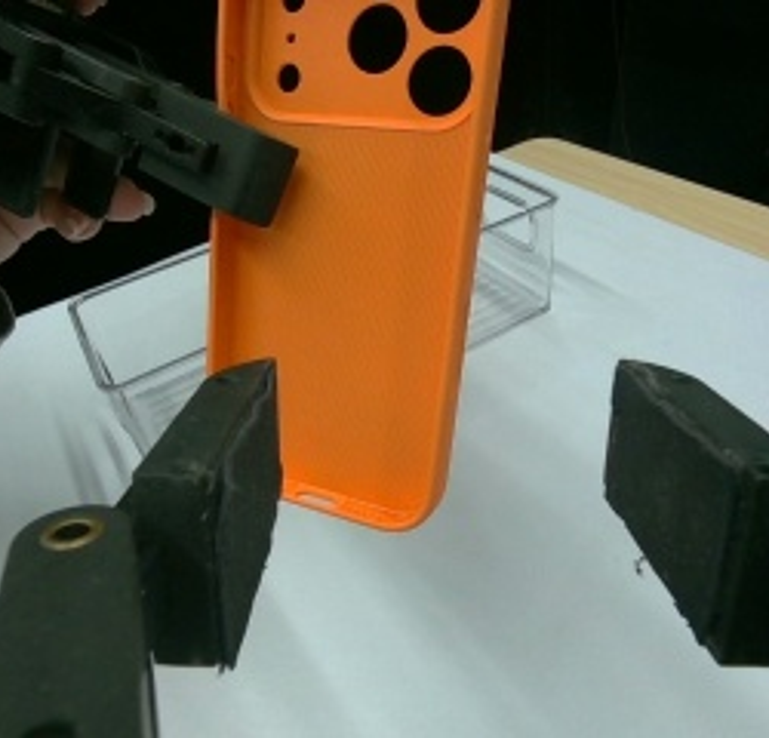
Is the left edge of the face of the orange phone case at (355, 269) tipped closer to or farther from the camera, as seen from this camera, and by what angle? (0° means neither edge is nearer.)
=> Farther from the camera by 29°.
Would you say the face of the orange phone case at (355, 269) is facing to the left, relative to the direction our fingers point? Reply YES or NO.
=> YES
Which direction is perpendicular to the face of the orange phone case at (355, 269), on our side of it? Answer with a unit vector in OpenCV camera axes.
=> (-0.45, 0.16, -0.88)
